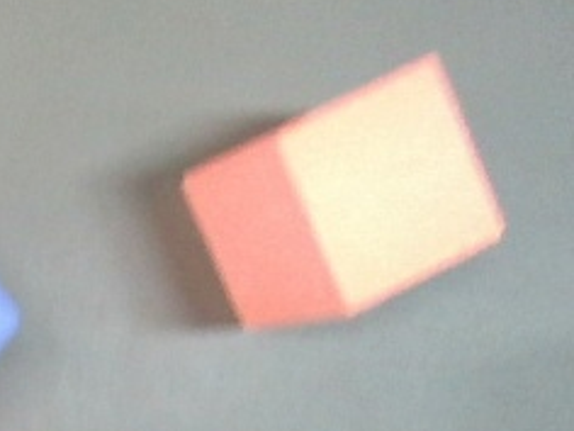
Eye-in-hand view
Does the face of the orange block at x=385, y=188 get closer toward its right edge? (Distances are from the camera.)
no
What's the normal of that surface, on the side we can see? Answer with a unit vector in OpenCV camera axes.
(0.52, -0.17, -0.84)
